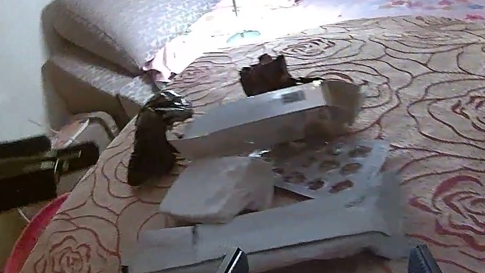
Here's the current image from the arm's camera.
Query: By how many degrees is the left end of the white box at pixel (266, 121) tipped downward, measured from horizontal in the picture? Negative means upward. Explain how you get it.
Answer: Ends: left (172, 145); right (362, 101)
Result: 13
